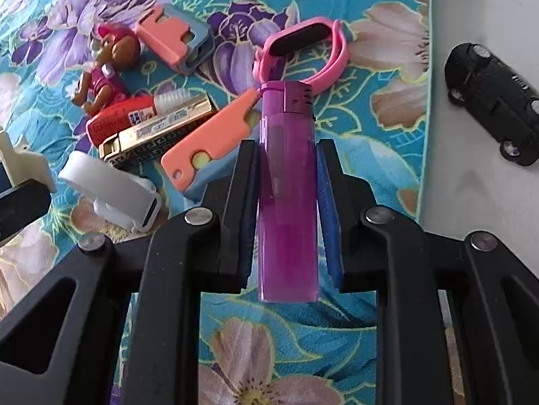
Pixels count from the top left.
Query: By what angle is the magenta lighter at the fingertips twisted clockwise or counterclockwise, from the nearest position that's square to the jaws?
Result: 0 degrees
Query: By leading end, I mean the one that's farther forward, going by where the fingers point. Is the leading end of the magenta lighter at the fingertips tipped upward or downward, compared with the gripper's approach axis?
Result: Upward
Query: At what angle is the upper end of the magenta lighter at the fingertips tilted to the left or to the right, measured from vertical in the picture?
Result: 0 degrees
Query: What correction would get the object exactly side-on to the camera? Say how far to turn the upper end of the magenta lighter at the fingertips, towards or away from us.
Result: Turn it towards us by 5 degrees
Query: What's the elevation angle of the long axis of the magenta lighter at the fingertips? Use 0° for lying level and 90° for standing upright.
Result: 13 degrees
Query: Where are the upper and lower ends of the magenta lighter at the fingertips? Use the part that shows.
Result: (287, 81) and (288, 302)
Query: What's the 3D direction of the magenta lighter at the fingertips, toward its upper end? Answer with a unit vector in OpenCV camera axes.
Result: (0.01, -1.00, 0.05)
